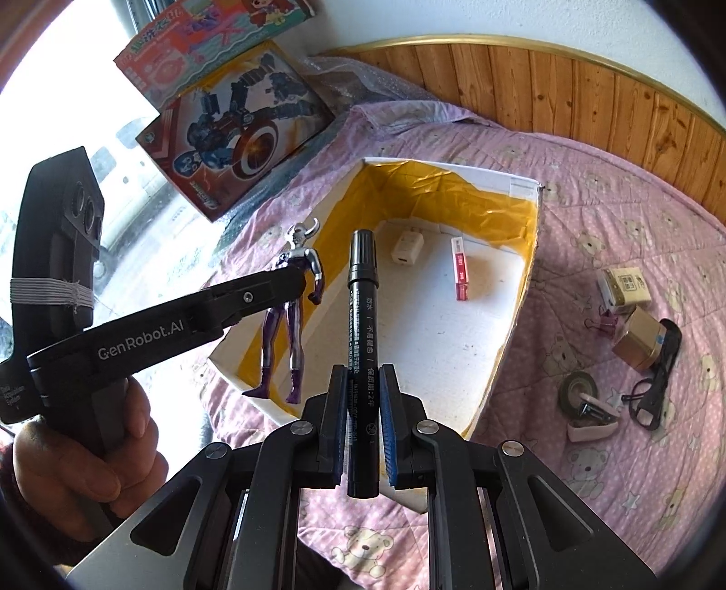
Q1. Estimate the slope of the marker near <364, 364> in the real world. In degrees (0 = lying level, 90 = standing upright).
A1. 5°

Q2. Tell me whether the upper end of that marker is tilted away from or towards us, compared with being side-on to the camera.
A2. away

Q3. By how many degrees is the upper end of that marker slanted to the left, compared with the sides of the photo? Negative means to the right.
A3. 0

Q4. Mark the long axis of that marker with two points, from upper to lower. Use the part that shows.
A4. <363, 229> and <363, 498>

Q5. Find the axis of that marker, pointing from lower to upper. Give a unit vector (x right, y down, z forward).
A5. [0.00, -0.88, 0.47]

